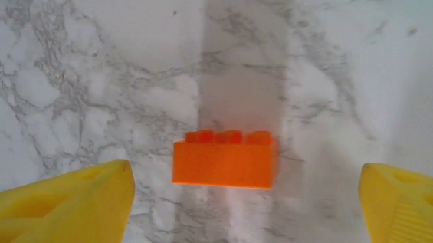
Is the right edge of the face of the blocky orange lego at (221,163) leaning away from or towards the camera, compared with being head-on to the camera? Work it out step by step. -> Normal (right, down, forward): [-0.31, -0.02, -0.95]
Result: towards
